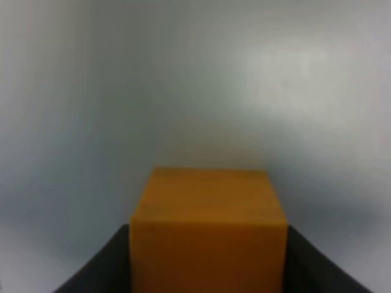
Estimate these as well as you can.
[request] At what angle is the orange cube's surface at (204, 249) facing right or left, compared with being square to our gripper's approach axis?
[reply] 3 degrees right
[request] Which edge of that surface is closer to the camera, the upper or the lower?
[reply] Upper
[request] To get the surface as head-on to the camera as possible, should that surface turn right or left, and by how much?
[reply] Turn it 5 degrees left
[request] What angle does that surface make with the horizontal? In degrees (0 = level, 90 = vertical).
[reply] 8 degrees
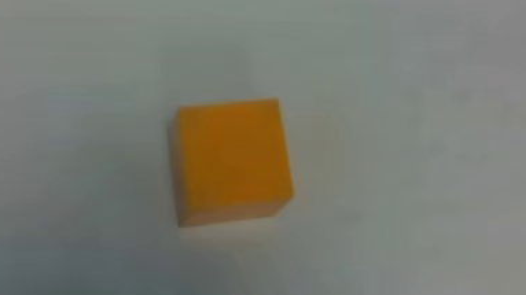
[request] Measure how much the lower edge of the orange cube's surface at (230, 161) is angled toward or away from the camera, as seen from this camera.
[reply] 15 degrees toward
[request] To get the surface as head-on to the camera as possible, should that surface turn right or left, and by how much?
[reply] Turn it 7 degrees left
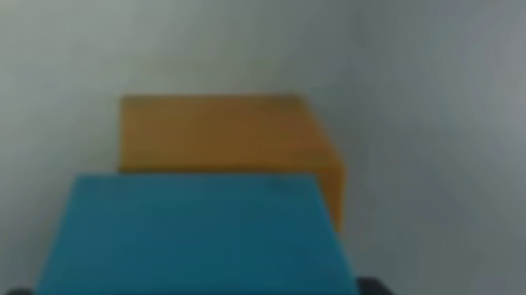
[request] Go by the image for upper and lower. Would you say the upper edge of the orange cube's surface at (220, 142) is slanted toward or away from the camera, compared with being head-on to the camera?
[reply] Away
